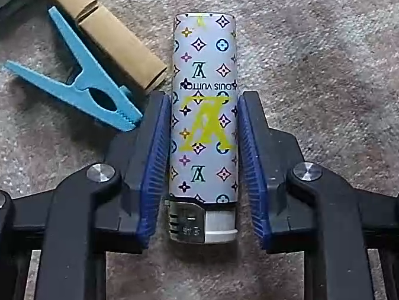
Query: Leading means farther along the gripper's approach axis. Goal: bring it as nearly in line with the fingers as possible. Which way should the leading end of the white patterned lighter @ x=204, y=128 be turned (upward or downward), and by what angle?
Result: turn it 50 degrees down
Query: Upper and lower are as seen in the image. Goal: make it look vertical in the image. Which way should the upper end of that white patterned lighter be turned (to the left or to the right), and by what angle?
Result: turn it 1 degree left
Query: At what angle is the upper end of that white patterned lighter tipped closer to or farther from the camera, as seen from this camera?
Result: 6 degrees farther
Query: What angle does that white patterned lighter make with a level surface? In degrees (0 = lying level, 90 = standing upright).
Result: 3 degrees
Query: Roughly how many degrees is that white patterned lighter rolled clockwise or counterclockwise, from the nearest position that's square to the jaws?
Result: 1 degree CW
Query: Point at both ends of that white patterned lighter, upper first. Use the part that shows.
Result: x=205, y=12 and x=202, y=244
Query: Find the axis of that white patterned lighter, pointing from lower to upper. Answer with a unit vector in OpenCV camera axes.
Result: [0.01, -1.00, 0.04]
